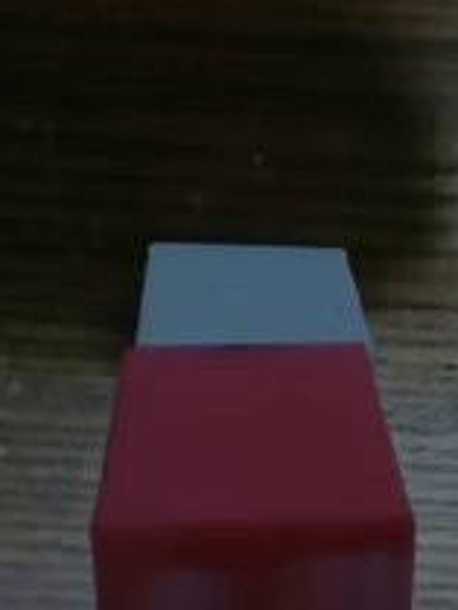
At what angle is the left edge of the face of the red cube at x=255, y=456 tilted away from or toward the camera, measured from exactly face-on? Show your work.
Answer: Normal (right, down, forward): x=0.01, y=-0.87, z=-0.50
Result: toward by 2°
